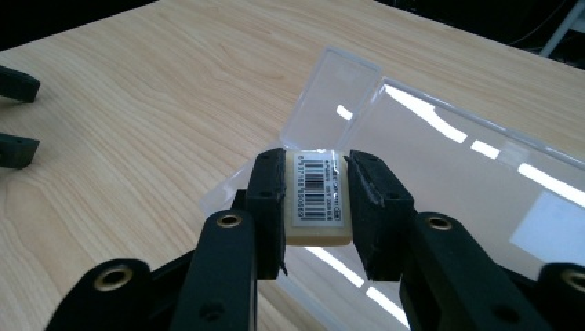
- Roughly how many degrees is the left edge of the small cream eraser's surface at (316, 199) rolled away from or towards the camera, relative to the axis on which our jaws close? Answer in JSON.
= {"direction": "none", "degrees": 0}
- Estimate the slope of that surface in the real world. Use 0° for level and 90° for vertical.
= 11 deg
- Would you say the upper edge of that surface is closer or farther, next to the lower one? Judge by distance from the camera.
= Farther
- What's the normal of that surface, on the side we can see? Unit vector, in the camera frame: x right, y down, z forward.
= (0.00, -0.50, -0.86)
